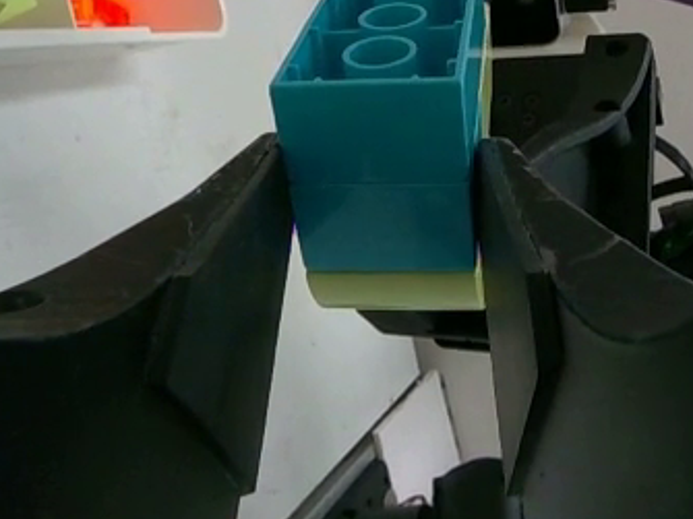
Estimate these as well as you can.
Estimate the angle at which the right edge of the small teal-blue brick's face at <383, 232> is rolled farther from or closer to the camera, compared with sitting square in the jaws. closer to the camera by 4°
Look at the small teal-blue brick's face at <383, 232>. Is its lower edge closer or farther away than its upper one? farther away
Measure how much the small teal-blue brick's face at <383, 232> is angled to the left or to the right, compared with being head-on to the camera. to the left by 9°
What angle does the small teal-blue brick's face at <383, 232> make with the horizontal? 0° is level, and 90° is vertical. 88°
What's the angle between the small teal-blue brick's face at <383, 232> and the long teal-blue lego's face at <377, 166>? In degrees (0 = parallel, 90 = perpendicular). 1°
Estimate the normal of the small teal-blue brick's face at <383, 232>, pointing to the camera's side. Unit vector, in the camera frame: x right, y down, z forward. x=-0.16, y=0.59, z=-0.79
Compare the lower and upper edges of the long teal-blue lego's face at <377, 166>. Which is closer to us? the upper edge
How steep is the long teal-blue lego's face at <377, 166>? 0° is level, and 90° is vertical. 88°
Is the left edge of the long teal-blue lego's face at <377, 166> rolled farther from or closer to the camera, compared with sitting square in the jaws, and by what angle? farther from the camera by 4°
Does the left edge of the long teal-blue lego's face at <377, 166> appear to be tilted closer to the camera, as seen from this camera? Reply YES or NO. NO
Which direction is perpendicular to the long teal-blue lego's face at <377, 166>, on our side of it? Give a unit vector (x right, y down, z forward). x=-0.16, y=0.60, z=-0.78
